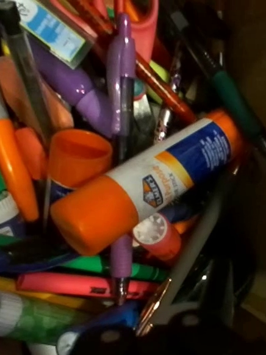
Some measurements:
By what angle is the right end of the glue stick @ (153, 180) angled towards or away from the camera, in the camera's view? away from the camera by 25 degrees
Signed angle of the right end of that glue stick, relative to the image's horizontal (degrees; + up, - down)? 33
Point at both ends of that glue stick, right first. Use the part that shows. (236, 126) and (65, 238)
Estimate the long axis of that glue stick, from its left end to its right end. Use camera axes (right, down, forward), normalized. [0.77, -0.51, 0.38]
